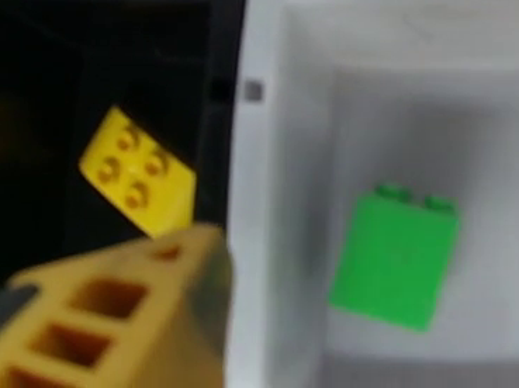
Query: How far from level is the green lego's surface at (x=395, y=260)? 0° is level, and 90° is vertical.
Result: 6°
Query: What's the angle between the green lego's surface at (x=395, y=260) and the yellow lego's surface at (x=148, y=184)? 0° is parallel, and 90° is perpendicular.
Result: 6°
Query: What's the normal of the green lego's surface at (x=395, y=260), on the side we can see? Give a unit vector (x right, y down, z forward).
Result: x=-0.32, y=-0.13, z=-0.94
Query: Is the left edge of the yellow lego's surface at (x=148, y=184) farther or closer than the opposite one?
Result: farther
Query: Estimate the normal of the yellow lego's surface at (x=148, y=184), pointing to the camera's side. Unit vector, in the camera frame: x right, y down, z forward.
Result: x=-0.32, y=-0.03, z=-0.95
